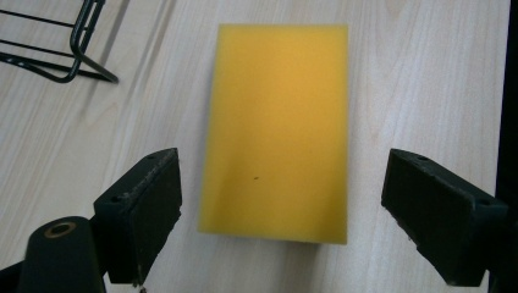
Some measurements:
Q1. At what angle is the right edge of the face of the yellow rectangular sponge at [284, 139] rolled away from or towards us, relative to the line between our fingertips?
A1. 5° towards us

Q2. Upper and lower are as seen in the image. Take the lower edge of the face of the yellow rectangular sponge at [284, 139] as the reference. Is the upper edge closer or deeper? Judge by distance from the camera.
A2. deeper

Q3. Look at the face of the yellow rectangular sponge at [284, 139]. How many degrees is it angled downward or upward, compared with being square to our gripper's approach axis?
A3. 28° upward

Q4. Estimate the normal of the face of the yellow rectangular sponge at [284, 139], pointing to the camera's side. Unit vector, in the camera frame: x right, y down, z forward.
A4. x=-0.08, y=-0.18, z=-0.98

